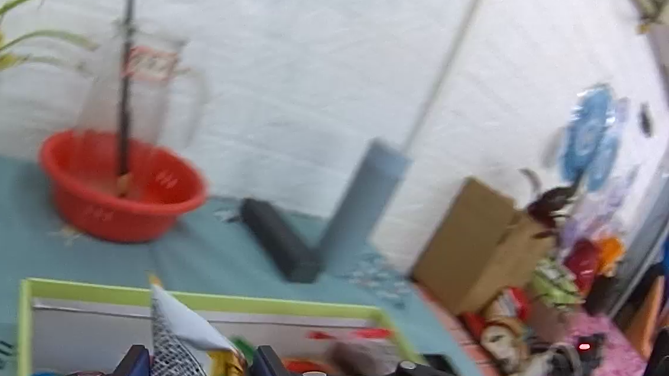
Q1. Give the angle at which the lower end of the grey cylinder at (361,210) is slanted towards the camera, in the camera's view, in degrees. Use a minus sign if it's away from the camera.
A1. -15

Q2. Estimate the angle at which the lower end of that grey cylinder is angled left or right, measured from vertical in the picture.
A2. Left by 28°

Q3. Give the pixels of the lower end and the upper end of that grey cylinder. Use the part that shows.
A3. (327,272) and (393,146)

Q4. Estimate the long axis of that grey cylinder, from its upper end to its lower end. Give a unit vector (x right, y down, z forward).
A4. x=-0.43, y=0.87, z=0.24

